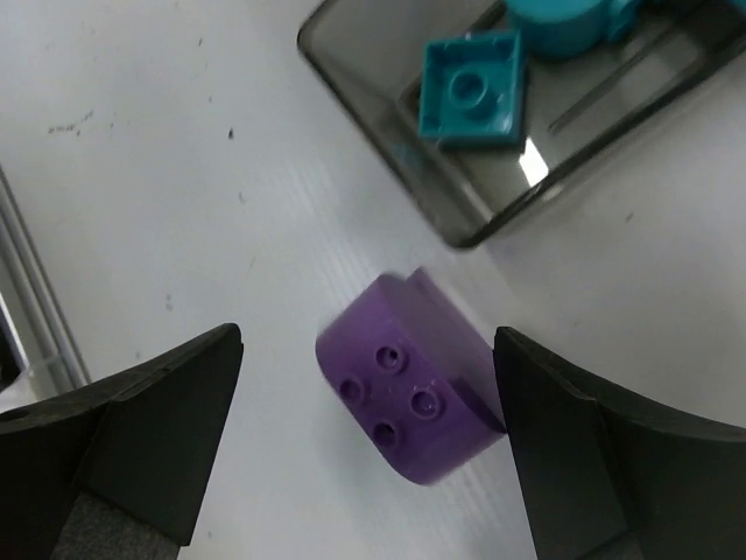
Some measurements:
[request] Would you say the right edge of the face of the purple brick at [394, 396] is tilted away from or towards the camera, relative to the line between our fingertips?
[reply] towards the camera
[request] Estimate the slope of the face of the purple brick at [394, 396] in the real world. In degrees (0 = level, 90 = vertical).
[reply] 2 deg
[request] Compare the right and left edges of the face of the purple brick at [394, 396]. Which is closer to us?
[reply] the right edge
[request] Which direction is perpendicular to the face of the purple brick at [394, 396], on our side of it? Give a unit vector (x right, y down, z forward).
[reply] [-0.38, 0.08, -0.92]
